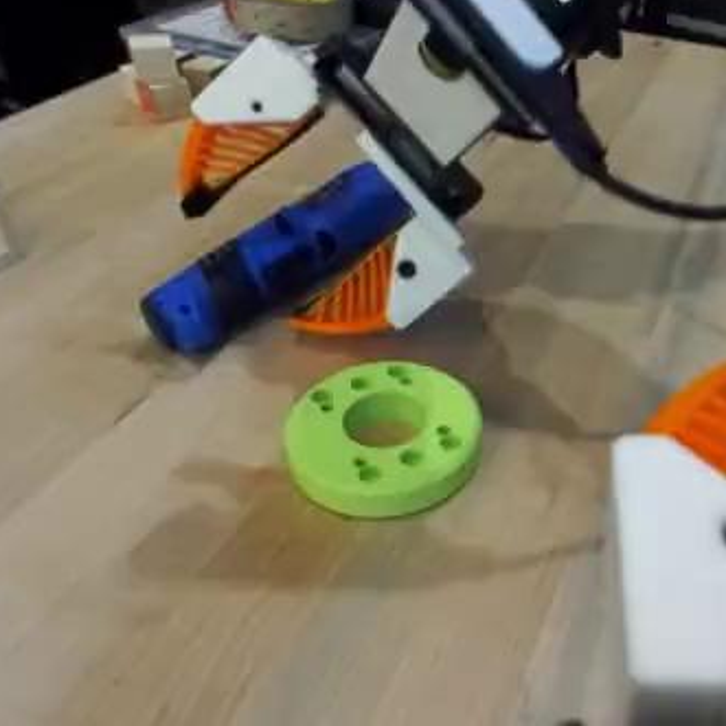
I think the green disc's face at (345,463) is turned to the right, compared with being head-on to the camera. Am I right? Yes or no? No.
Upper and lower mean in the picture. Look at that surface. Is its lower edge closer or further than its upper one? Closer.
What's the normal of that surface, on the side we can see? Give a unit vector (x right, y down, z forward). (-0.09, -0.76, -0.64)
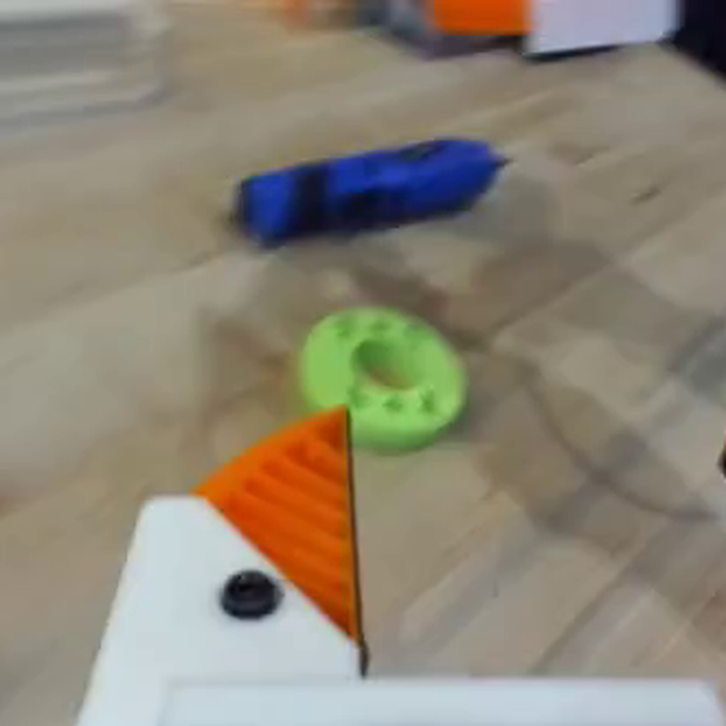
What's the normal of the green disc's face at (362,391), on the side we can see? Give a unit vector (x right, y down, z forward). (0.27, -0.67, -0.70)
